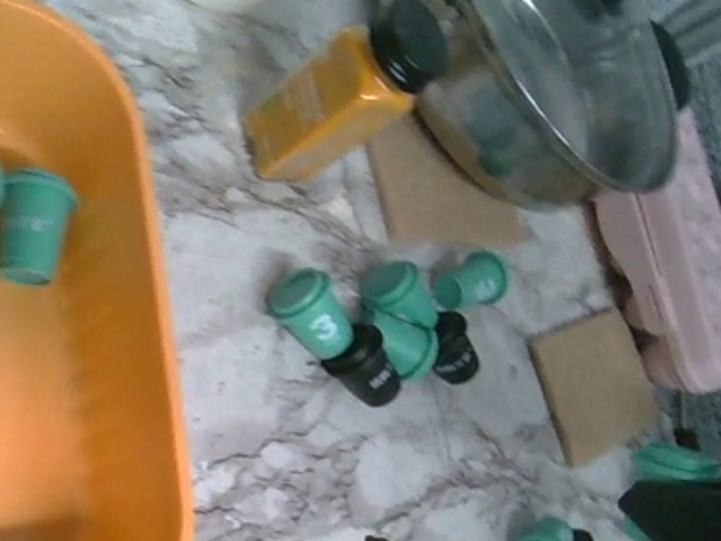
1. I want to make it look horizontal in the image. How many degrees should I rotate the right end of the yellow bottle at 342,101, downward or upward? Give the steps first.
Ends: right 440,28; left 253,165
Result: Turn it down by 36 degrees
